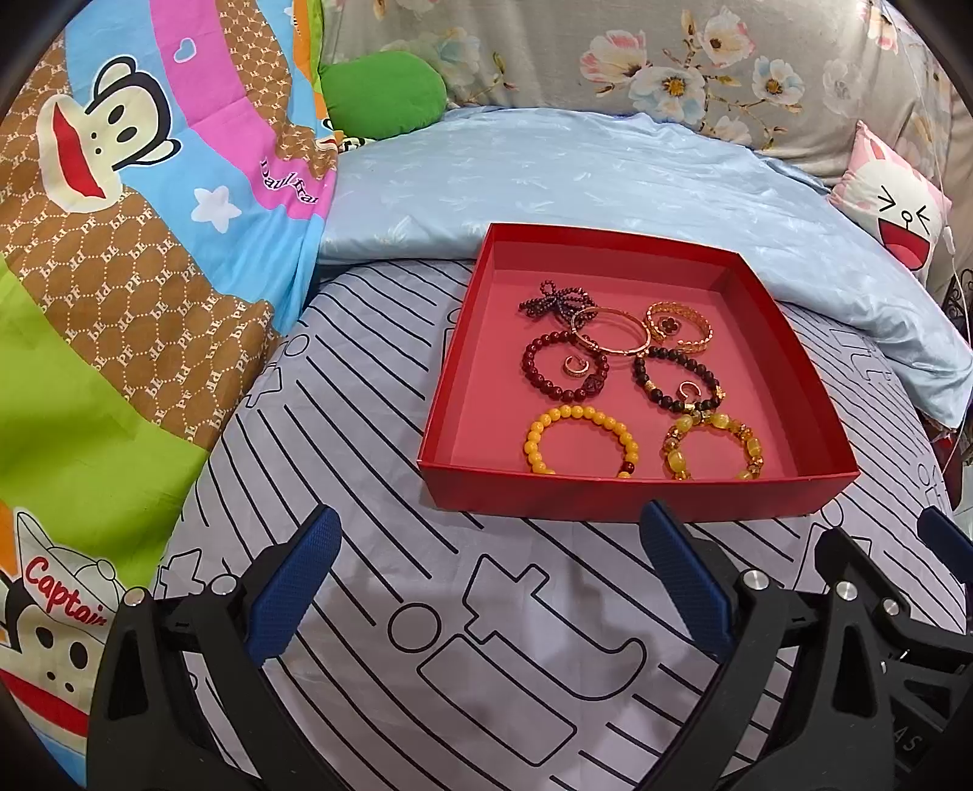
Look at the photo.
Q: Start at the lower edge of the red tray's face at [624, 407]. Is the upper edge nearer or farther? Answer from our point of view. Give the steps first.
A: Normal (right, down, forward): (-0.05, -0.65, -0.76)
Result: Farther.
